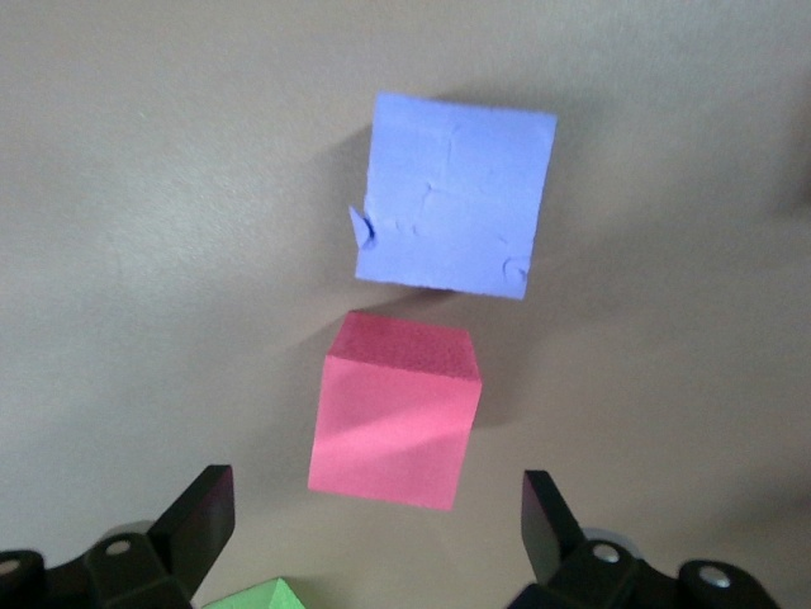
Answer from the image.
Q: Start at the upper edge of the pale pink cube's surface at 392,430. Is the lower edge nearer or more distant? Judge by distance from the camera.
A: More distant
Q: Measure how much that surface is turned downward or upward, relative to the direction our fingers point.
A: Down by 12 degrees
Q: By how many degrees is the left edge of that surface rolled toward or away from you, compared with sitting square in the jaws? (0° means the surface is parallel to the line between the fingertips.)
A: Away by 1 degree
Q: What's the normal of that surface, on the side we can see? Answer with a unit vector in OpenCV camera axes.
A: [-0.03, 0.28, -0.96]
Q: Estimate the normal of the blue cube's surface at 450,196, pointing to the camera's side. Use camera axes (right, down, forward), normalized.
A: [-0.03, 0.29, -0.96]
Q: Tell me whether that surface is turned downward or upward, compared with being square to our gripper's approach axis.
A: Down
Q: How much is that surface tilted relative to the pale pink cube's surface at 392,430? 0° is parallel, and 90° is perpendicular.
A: 1 degree
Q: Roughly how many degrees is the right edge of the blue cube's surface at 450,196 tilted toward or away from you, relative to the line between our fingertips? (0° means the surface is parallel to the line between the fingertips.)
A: Toward by 2 degrees
